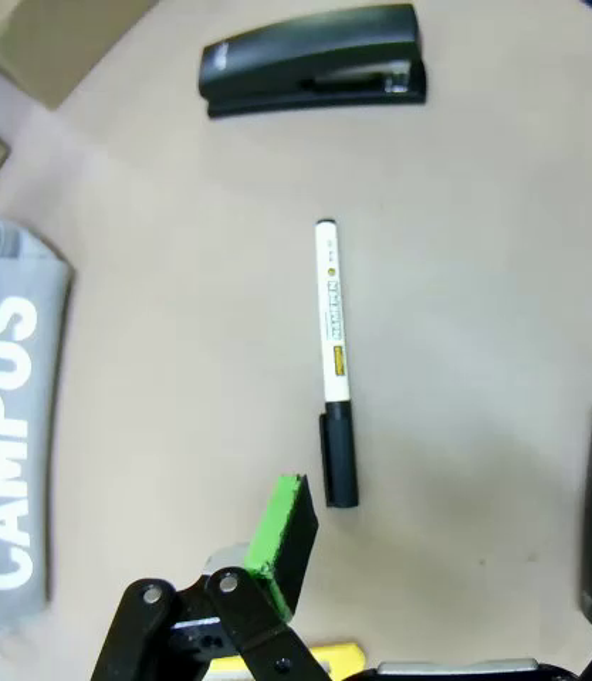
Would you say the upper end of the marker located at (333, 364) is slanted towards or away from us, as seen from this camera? Away
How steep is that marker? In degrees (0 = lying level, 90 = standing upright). 4 degrees
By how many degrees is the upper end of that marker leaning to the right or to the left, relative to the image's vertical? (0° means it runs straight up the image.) Left by 3 degrees
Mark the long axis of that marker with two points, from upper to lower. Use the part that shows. (328, 220) and (343, 507)
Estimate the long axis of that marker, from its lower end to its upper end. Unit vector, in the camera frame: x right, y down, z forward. x=-0.03, y=-0.98, z=0.19
